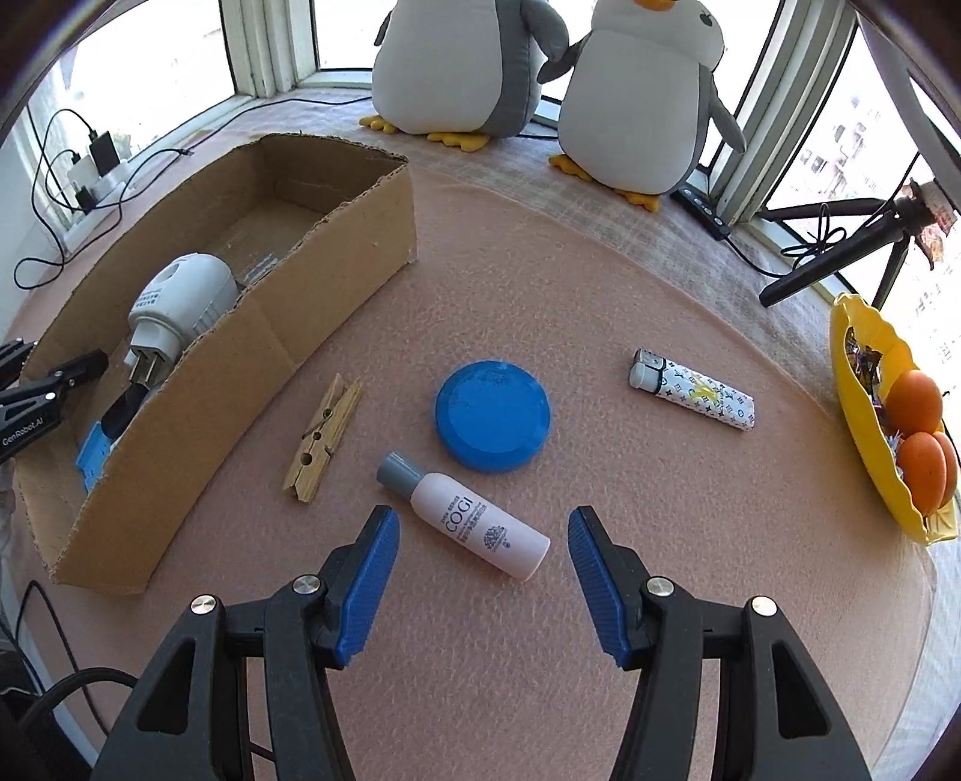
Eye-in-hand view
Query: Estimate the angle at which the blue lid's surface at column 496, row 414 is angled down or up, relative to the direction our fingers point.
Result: up by 37 degrees
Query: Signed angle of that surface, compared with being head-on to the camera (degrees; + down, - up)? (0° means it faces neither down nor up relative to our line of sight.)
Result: -23
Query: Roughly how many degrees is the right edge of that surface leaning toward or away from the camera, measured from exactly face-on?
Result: away from the camera by 8 degrees
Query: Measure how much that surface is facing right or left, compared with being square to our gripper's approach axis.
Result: right by 6 degrees
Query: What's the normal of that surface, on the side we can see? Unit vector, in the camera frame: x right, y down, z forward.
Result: x=0.08, y=-0.44, z=-0.89
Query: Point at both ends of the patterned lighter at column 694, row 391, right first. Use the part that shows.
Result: column 756, row 419 and column 631, row 366
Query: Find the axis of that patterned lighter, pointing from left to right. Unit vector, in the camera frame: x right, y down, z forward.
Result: x=0.95, y=0.31, z=-0.09
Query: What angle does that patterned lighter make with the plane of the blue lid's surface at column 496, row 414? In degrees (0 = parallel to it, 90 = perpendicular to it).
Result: 1 degree
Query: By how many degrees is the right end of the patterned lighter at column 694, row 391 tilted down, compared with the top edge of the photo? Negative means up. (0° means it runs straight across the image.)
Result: 23
